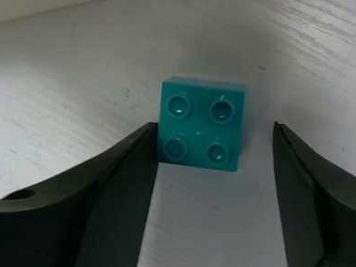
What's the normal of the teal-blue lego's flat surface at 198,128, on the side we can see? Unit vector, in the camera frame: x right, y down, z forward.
(-0.23, 0.23, -0.95)
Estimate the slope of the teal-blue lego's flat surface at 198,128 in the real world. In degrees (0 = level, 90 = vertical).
1 degree
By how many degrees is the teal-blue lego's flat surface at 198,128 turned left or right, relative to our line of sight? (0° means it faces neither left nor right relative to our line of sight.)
10 degrees left
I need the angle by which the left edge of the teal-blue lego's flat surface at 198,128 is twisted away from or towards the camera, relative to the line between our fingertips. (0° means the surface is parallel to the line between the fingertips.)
5 degrees away from the camera
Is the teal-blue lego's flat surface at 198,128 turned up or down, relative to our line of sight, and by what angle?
13 degrees down
